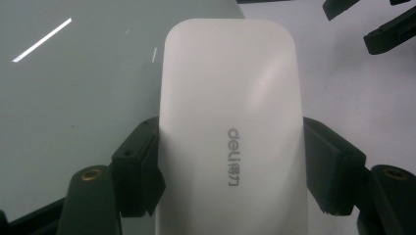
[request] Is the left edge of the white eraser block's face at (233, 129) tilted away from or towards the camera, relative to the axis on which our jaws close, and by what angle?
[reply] 0 degrees
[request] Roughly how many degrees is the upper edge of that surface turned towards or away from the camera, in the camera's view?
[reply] away by 7 degrees
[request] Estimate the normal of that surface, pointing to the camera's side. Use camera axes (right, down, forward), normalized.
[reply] (0.00, -0.17, -0.98)
